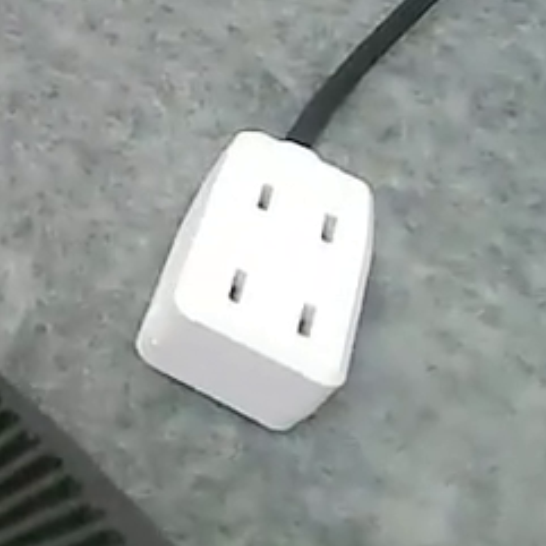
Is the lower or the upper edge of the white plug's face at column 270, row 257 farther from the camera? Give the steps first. Normal (right, down, forward): [0.42, -0.51, -0.75]
Result: Upper.
